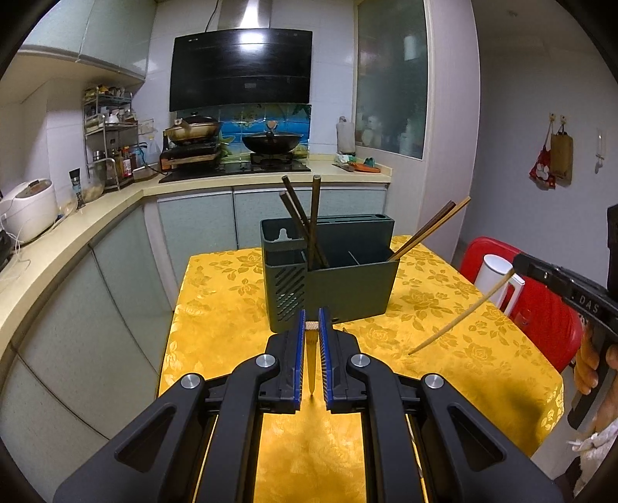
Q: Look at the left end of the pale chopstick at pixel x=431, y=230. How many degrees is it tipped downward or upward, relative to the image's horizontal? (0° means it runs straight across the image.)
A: down by 38 degrees
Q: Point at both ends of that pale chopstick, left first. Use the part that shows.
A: x=390, y=261 and x=470, y=198
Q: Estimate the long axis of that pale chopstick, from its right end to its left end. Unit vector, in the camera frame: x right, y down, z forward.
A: x=-0.64, y=0.58, z=0.50
